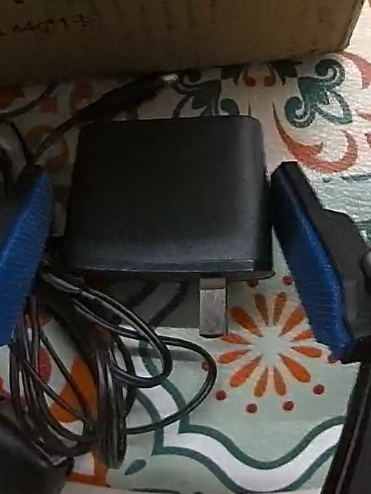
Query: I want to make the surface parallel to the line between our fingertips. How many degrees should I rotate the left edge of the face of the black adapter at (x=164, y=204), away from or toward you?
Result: Turn it 8° toward me.
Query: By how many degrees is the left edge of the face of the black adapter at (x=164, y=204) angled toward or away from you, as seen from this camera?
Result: 8° away from me.
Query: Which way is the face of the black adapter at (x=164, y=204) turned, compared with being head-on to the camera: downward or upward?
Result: Upward.
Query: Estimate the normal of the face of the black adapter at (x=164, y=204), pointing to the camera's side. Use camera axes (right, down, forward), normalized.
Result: (-0.09, -0.18, -0.98)
